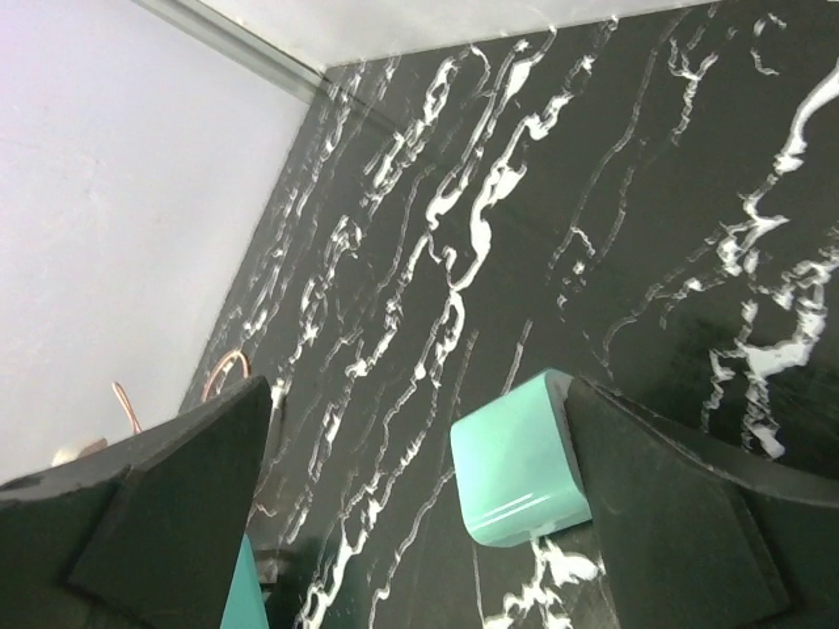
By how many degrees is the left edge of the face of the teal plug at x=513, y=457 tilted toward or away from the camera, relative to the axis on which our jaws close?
46° away
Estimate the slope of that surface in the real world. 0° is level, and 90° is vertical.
4°
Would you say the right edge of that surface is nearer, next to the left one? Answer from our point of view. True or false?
True
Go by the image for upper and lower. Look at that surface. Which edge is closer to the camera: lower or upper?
Lower
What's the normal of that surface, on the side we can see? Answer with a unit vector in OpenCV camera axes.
[-0.73, -0.31, -0.61]
